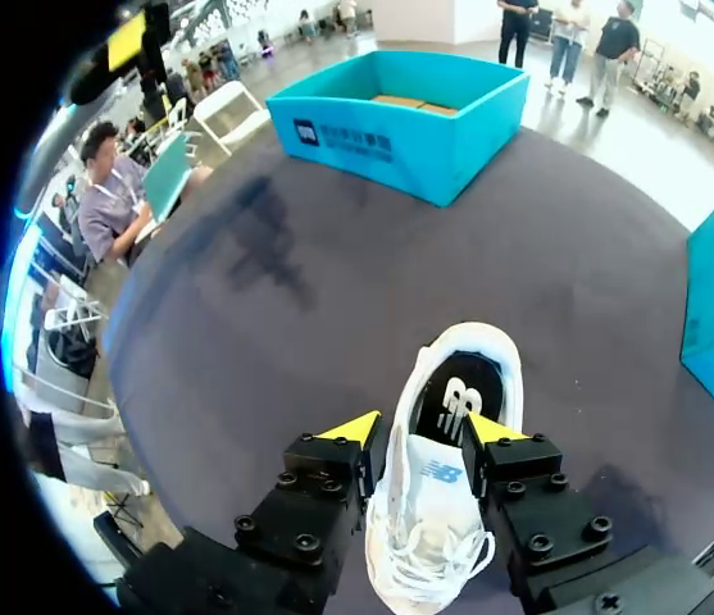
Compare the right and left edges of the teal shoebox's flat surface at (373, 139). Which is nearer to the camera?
the right edge
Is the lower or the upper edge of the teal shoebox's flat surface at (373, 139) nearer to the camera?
the upper edge
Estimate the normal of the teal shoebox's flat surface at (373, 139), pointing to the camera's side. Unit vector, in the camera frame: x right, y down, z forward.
[-0.60, 0.78, -0.19]
